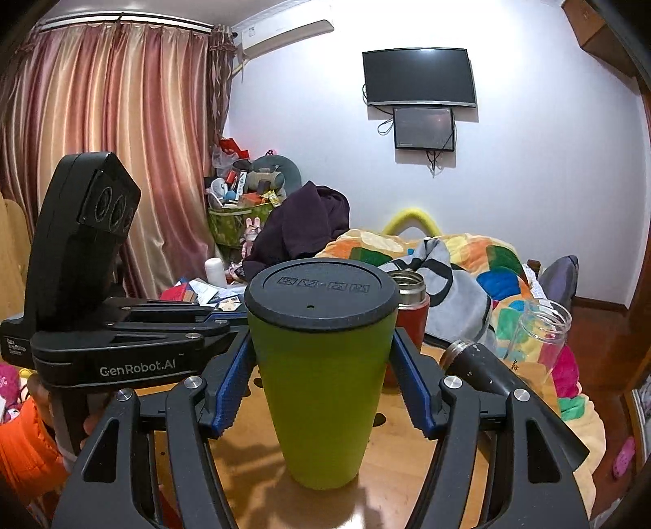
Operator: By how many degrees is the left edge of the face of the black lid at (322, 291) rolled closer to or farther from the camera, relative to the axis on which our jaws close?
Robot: 0 deg
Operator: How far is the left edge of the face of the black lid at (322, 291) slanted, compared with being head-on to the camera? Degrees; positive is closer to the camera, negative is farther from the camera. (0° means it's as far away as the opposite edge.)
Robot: 0
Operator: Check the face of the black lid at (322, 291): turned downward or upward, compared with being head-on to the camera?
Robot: Upward
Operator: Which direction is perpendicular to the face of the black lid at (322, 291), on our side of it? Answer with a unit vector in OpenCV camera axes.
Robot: [0.01, -0.93, -0.37]
